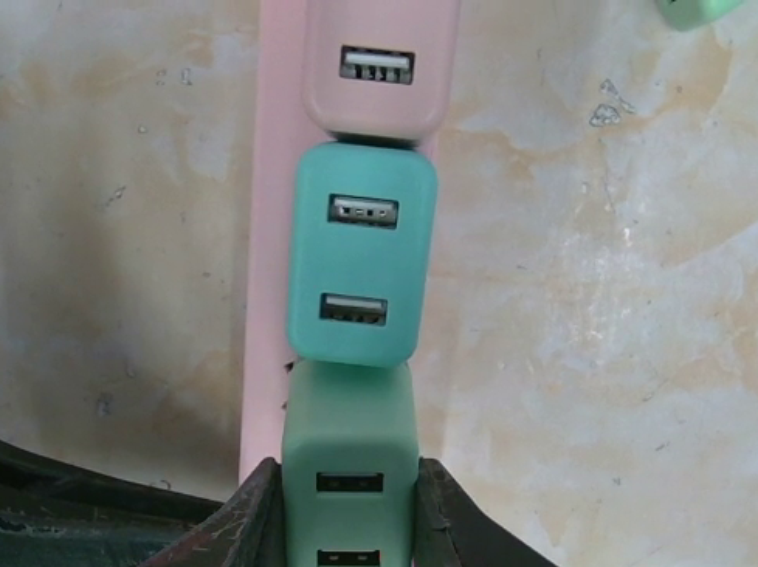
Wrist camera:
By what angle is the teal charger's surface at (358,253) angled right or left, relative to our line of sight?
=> Left by 4°
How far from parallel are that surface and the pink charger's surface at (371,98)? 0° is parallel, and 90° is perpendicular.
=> 1°
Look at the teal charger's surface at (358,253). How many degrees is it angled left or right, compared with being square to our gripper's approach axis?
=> Left by 3°
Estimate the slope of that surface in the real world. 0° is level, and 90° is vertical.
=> 1°
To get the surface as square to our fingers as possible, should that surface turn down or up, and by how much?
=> Turn it down by 32°
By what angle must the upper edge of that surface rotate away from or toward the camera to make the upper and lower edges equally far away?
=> Turn it away from the camera by 8°
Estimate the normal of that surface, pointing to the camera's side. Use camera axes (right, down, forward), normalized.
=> x=-0.04, y=0.18, z=-0.98
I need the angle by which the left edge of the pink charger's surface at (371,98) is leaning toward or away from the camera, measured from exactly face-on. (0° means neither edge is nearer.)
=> Away by 3°
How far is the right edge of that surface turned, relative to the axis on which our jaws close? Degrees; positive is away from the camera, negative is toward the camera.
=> -3
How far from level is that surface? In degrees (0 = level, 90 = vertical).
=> 1°
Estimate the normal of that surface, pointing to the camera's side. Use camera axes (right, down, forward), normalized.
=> x=-0.04, y=0.20, z=-0.98
